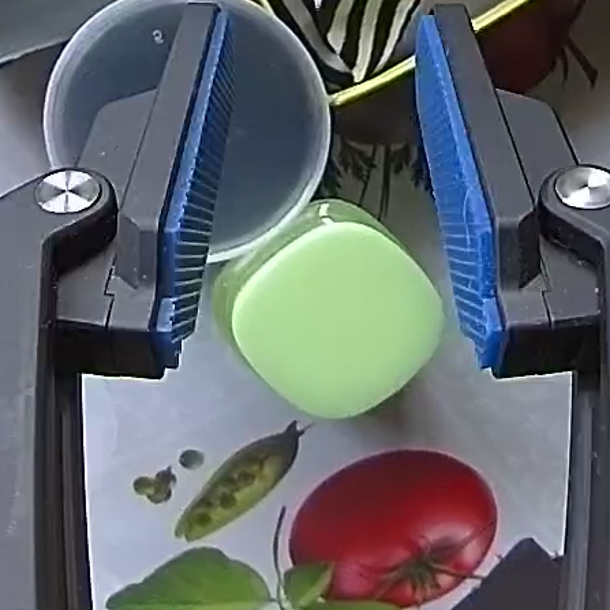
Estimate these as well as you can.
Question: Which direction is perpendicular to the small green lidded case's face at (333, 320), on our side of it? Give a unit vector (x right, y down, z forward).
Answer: (0.11, 0.16, -0.98)

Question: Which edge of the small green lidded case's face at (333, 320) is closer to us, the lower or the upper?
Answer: upper

